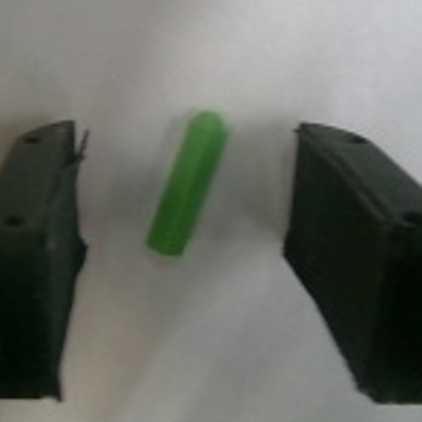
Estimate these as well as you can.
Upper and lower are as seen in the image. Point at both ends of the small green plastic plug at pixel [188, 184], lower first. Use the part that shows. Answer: [162, 255] and [214, 112]
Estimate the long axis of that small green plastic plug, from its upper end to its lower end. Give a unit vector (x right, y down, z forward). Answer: x=-0.35, y=0.92, z=0.20
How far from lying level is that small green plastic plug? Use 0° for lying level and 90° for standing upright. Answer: 4 deg.
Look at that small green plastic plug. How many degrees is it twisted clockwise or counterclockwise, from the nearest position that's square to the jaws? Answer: Clockwise by 19 deg.
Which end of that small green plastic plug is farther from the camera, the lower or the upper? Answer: The lower end.
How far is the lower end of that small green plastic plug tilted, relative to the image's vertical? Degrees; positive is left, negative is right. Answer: 20
